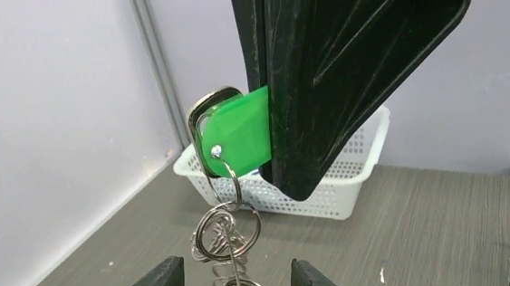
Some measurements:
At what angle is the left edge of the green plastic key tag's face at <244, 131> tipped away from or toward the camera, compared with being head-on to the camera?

42 deg toward the camera

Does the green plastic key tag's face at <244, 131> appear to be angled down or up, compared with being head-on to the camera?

down

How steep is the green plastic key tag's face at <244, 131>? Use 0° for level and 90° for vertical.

86 deg

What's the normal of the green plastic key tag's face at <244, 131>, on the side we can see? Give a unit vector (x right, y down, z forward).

[0.68, 0.16, -0.72]

